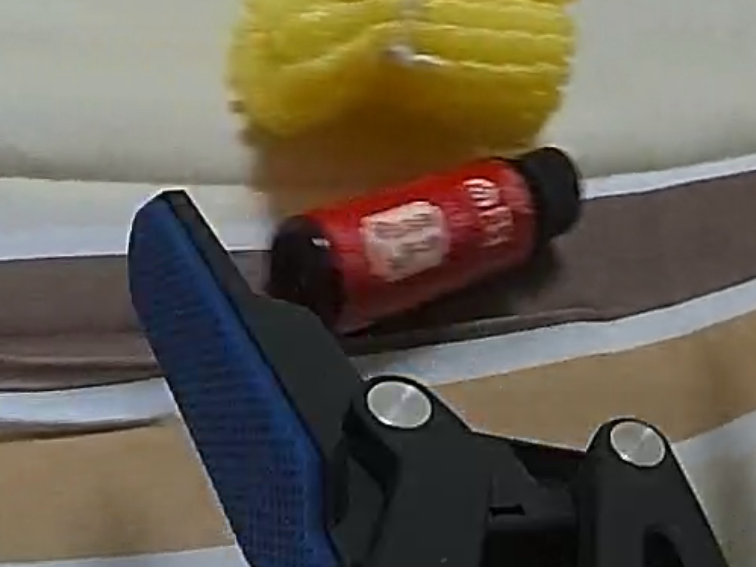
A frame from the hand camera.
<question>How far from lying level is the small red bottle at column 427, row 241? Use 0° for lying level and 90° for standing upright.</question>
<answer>1°</answer>
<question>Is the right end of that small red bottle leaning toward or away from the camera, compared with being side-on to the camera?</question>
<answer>away from the camera</answer>
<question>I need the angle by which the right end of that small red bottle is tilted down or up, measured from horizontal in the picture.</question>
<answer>19° up</answer>
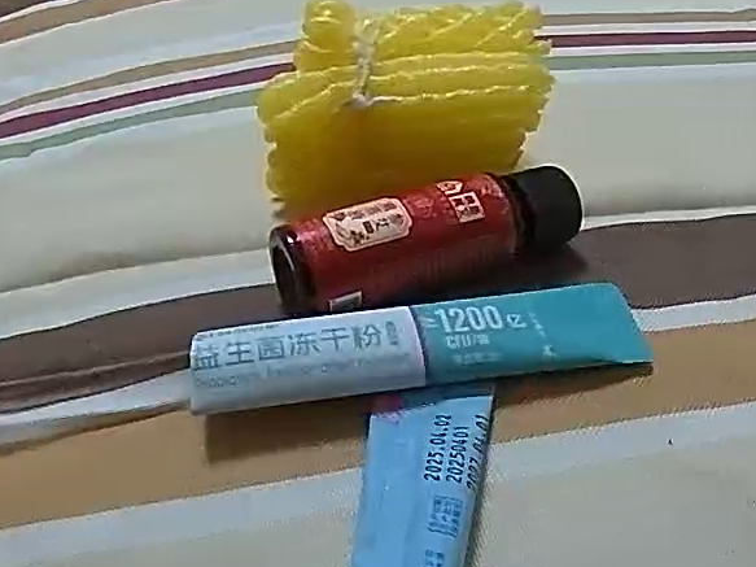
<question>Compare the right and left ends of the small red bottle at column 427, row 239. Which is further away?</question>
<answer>the right end</answer>
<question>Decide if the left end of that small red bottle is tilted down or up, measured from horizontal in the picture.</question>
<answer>down</answer>
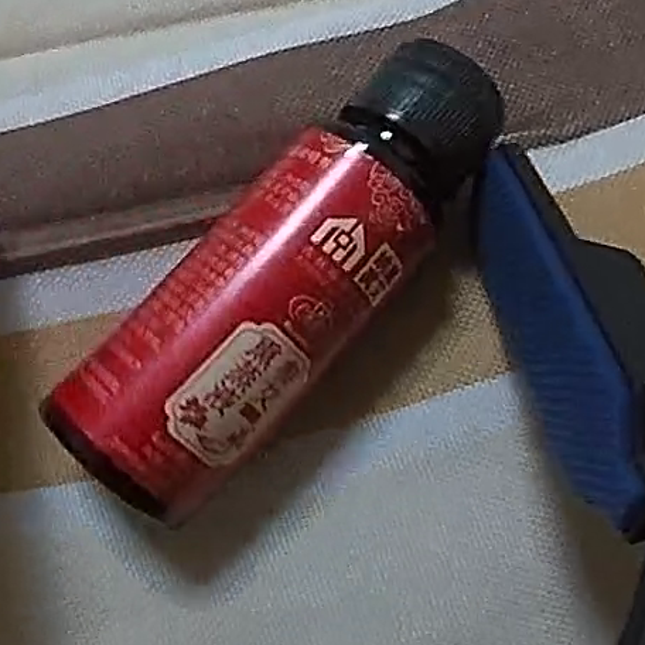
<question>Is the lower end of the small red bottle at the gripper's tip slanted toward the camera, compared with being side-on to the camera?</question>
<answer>yes</answer>
